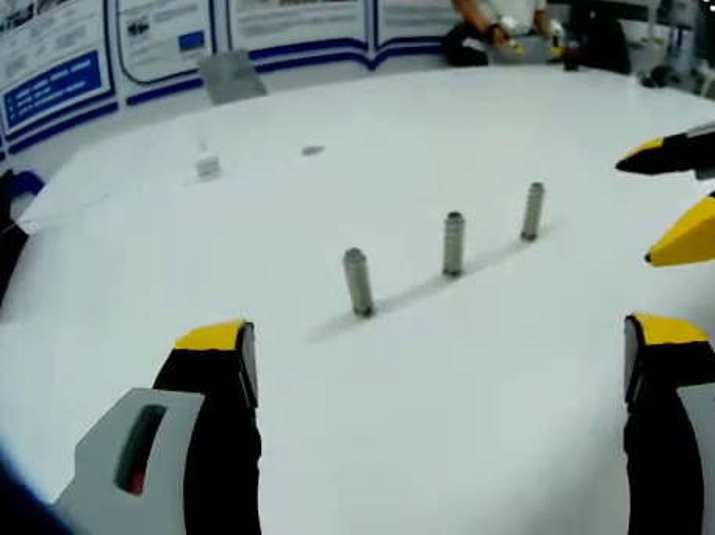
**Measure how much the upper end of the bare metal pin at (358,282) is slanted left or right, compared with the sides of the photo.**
11 degrees left

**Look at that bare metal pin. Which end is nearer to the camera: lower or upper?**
the upper end

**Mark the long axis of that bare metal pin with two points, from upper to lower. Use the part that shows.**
(352,248) and (365,317)

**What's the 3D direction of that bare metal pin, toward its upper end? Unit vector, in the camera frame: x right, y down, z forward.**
[-0.12, -0.75, -0.65]

